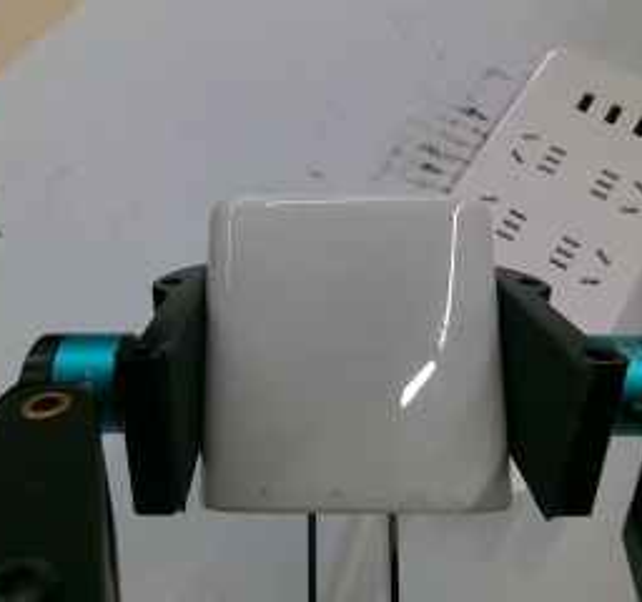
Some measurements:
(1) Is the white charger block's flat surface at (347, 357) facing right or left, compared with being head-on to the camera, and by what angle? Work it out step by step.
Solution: Normal (right, down, forward): x=0.00, y=-0.14, z=-0.99
Result: 3° right
